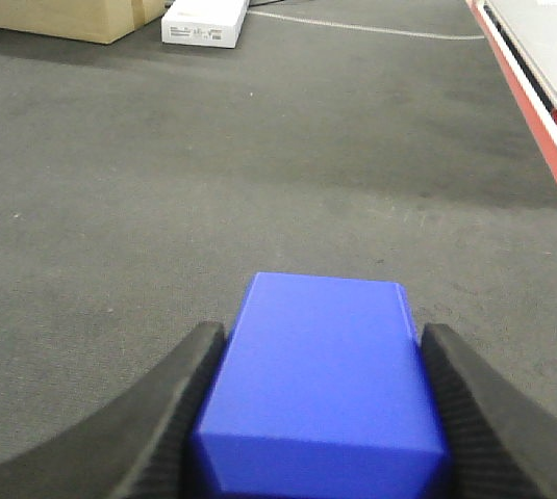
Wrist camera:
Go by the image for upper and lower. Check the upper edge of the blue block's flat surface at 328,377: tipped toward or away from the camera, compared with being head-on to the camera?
away from the camera

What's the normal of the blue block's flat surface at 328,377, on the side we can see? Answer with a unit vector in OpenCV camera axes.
[0.05, -0.92, -0.38]

